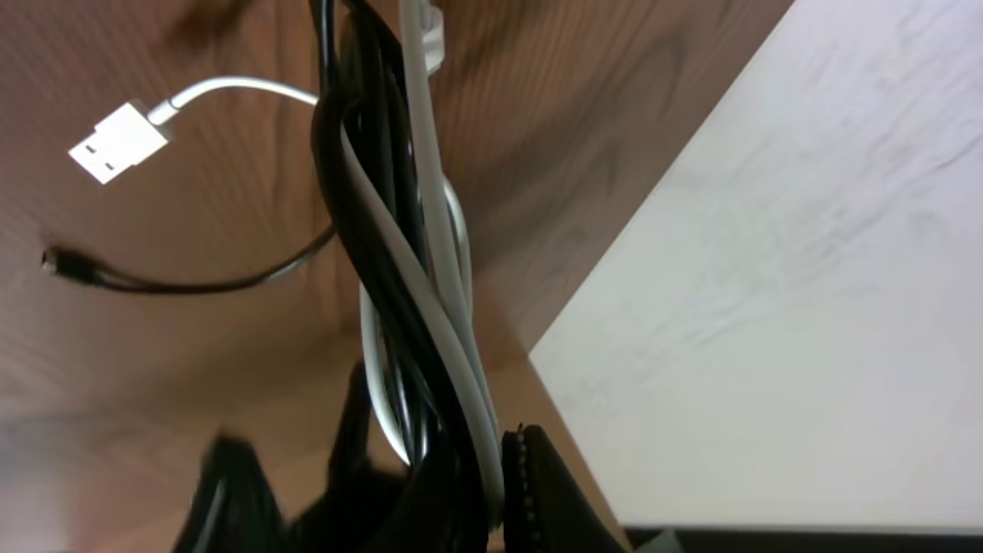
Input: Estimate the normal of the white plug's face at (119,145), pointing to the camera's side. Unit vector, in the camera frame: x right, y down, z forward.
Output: x=0.43, y=0.84, z=-0.33
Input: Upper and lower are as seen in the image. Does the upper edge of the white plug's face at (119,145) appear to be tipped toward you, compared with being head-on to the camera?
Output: yep
